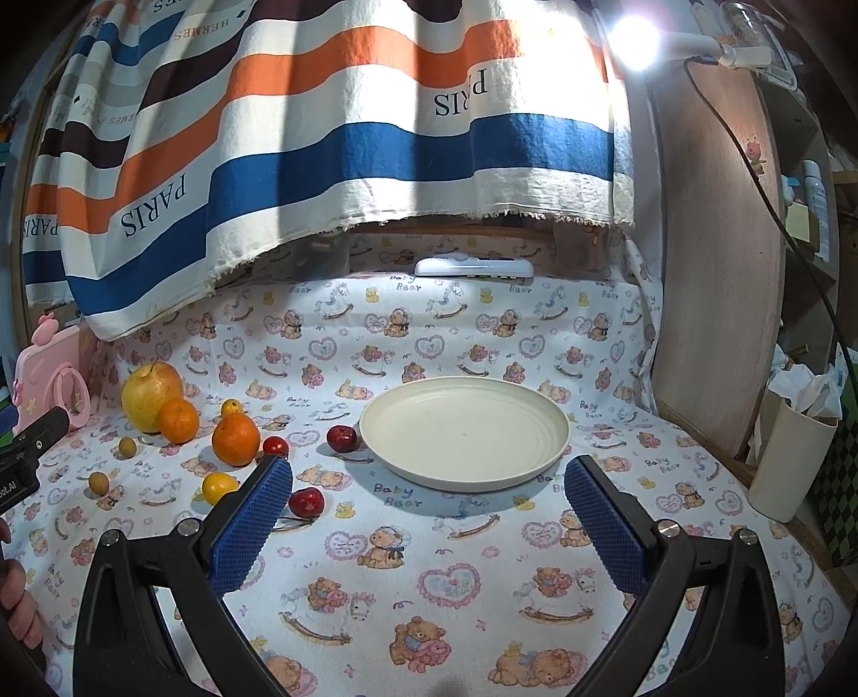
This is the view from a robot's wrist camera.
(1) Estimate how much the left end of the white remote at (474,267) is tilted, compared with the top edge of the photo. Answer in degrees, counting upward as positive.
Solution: 2
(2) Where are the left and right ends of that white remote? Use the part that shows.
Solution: (414,266) and (533,270)
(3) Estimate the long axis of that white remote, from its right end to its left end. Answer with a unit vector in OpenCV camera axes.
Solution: x=-0.99, y=-0.03, z=0.11
